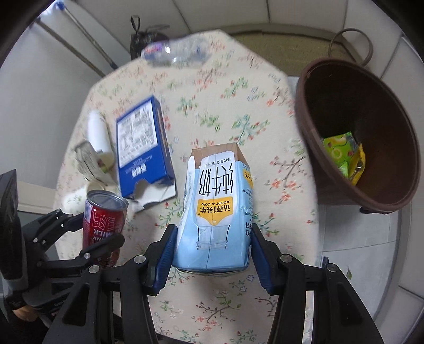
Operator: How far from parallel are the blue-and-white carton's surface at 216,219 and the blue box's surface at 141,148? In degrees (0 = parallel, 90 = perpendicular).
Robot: 29°
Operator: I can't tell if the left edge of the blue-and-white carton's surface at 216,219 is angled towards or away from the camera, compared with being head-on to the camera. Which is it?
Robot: away from the camera
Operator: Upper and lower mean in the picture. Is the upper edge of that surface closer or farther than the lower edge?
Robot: farther
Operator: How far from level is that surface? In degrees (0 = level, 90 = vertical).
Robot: 29°
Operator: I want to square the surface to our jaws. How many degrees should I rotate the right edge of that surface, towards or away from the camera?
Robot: turn it away from the camera by 15°
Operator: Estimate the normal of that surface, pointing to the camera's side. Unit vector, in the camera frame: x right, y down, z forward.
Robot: (-0.26, -0.68, -0.68)
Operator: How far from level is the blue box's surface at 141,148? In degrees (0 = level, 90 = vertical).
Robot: 1°
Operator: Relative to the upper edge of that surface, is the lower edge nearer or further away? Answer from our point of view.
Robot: nearer
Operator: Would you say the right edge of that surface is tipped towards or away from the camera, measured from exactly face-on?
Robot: towards the camera
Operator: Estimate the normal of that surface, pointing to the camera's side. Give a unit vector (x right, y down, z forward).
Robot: (-0.29, -0.24, -0.93)
